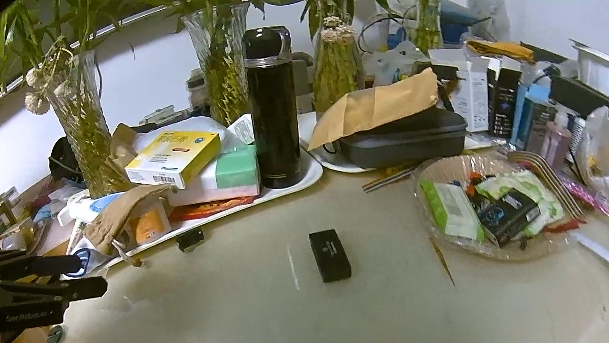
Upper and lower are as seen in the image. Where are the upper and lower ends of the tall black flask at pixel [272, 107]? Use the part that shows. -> [264, 26] and [282, 189]
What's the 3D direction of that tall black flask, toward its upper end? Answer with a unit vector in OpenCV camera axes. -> [-0.07, -0.87, -0.48]
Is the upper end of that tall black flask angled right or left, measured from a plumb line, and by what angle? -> 2° right
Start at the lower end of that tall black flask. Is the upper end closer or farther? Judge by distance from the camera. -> closer
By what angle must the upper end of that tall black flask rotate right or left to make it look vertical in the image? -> turn it 7° right
